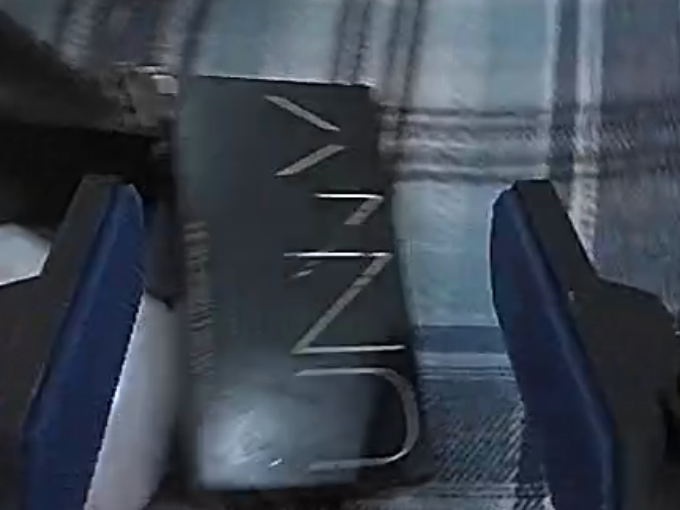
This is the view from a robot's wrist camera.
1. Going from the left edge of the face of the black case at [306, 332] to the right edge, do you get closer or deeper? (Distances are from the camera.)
Deeper.
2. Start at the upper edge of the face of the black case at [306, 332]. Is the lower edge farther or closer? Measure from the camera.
Closer.
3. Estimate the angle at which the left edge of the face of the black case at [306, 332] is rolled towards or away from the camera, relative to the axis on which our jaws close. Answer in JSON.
{"direction": "towards", "degrees": 10}
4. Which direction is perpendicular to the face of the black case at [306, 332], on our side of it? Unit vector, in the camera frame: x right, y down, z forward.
(0.20, -0.39, -0.90)
